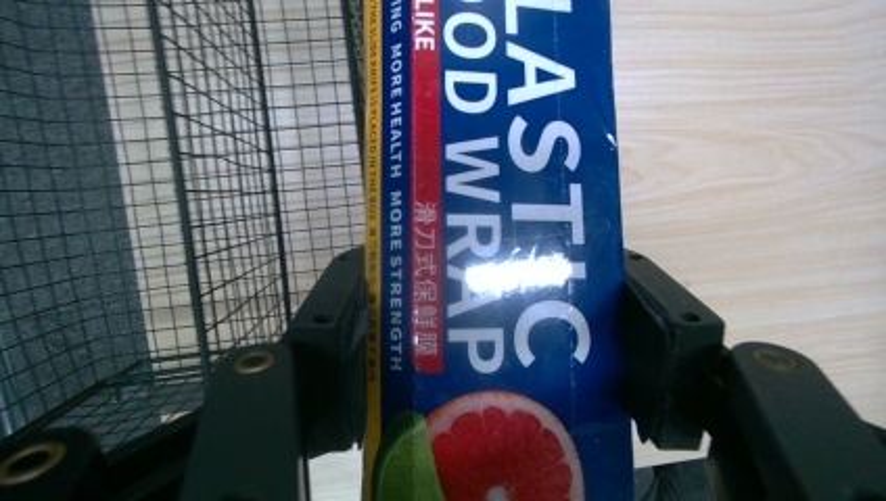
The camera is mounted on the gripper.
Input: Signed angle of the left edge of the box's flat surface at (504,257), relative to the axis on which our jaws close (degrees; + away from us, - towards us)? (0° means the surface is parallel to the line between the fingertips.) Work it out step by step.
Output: Normal (right, down, forward): (0.17, -0.12, -0.98)
Line between the fingertips: (1.00, 0.00, 0.00)
Result: -10
